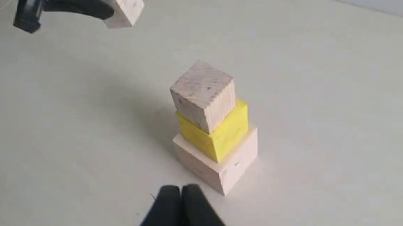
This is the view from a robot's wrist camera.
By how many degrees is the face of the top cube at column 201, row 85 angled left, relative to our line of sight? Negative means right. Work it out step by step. Normal (right, down, forward): [-0.15, -0.54, -0.83]
Result: 11
